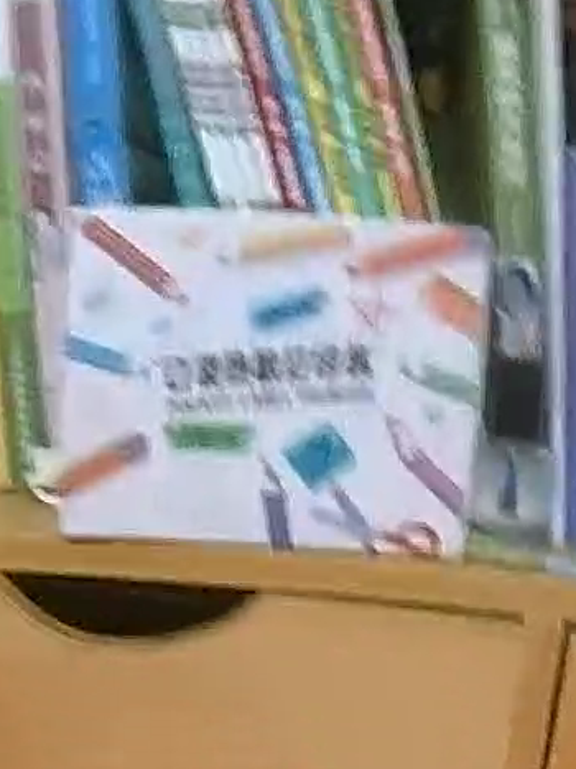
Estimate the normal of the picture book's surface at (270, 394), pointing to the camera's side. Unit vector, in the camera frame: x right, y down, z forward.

x=-0.02, y=0.04, z=-1.00

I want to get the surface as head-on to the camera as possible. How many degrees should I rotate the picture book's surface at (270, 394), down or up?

turn it 3° up

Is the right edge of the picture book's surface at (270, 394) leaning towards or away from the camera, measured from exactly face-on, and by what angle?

2° towards the camera

